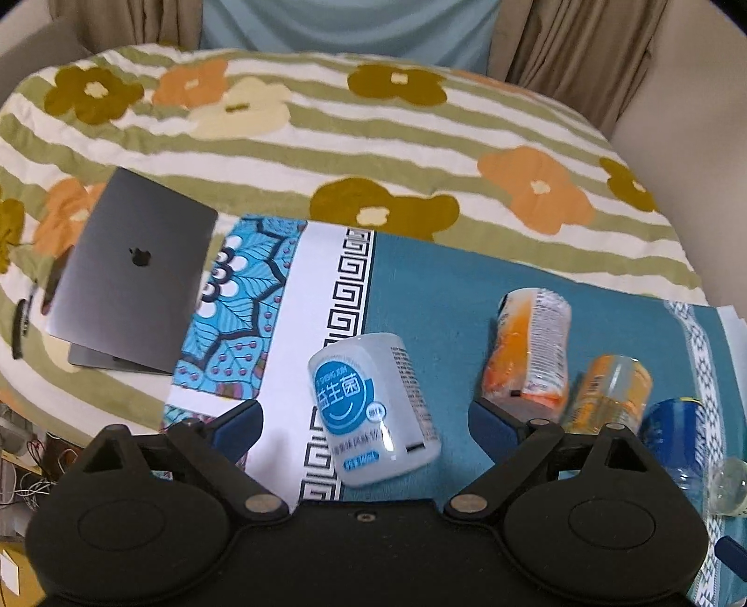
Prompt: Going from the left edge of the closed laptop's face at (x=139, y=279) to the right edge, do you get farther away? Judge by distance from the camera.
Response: yes

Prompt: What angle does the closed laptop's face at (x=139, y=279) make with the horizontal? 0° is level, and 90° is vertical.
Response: 43°

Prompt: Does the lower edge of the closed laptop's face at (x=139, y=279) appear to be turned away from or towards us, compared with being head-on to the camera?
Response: towards us

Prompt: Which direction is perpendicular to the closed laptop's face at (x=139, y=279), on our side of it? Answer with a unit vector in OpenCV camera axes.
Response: (0.76, -0.34, -0.55)

